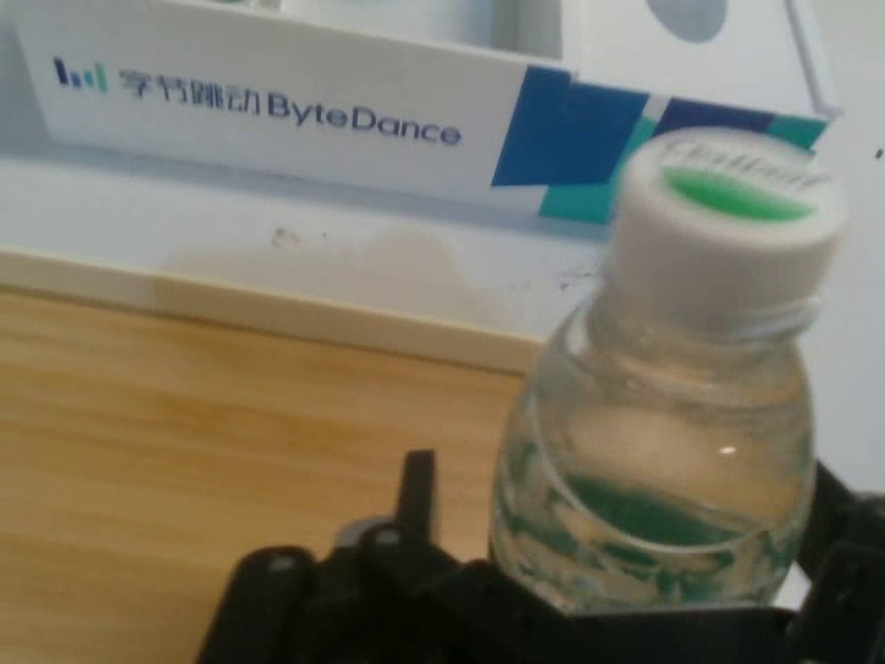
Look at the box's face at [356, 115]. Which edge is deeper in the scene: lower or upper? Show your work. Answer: Normal (right, down, forward): [-0.02, 0.84, -0.55]
Result: lower
